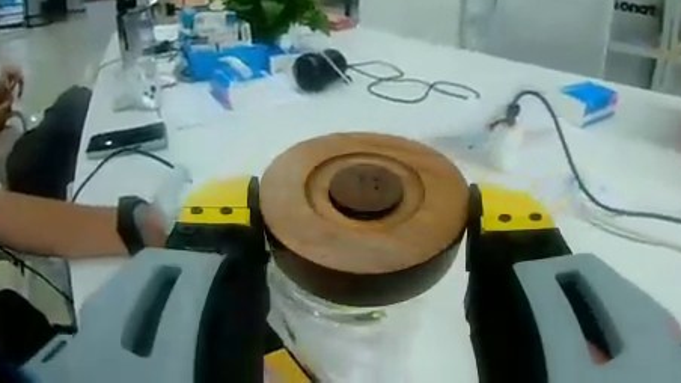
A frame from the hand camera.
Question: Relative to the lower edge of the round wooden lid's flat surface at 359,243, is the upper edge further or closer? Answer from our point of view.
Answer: Further

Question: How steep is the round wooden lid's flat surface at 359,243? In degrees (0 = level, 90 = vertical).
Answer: 12 degrees

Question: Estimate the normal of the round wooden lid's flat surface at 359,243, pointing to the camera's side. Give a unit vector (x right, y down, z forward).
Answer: [-0.02, -0.63, -0.78]

